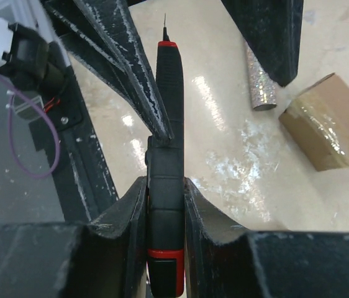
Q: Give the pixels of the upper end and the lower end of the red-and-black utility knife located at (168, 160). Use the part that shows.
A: (174, 26) and (162, 297)
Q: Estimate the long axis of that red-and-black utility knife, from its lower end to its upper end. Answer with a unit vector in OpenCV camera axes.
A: (0.03, -0.92, 0.40)
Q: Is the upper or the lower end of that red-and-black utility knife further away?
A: The upper end
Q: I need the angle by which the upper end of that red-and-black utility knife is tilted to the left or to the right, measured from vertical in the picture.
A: To the right by 3°
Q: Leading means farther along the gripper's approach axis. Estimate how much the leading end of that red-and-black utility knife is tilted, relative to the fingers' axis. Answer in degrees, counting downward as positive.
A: -17
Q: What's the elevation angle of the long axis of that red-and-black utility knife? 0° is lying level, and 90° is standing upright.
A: 13°
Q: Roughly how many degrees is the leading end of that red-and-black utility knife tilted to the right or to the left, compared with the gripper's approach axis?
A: To the right by 2°
